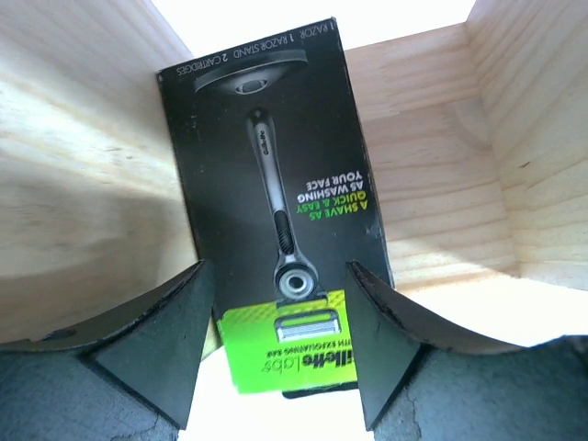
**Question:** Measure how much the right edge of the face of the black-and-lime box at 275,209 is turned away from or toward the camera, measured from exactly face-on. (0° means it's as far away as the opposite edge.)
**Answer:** 9 degrees toward

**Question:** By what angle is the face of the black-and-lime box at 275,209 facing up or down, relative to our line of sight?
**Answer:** 3 degrees down

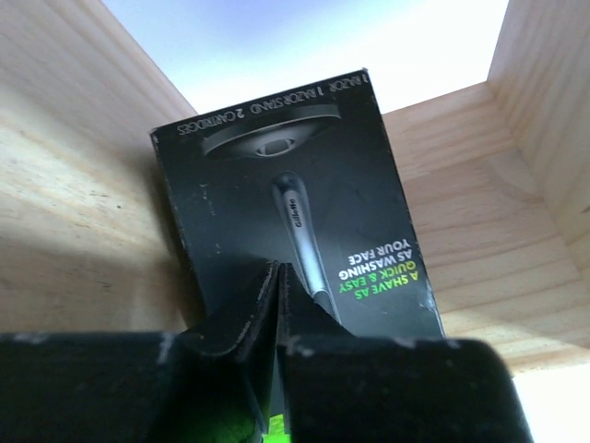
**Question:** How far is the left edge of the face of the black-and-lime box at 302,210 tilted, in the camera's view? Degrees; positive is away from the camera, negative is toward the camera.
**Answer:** -1

